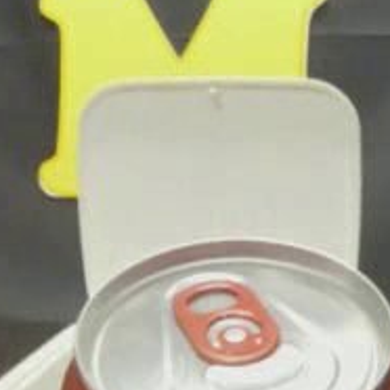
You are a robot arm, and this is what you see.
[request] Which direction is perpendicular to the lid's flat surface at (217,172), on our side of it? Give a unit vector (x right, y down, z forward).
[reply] [-0.20, 0.22, -0.96]
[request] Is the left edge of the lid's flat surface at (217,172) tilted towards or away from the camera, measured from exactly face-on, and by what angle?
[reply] away by 10°
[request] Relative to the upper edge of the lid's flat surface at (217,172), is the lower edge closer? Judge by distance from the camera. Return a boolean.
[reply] false
